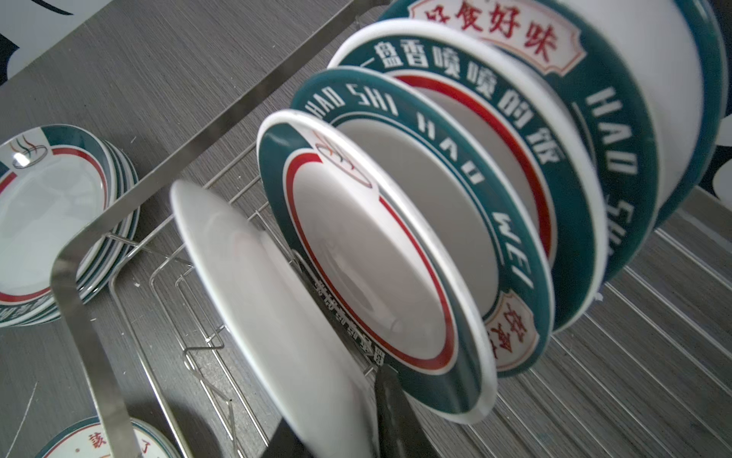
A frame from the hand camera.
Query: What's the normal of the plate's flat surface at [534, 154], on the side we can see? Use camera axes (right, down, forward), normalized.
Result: (-0.68, 0.41, -0.61)
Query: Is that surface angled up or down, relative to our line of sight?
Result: down
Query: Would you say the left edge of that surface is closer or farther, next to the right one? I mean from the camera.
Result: farther
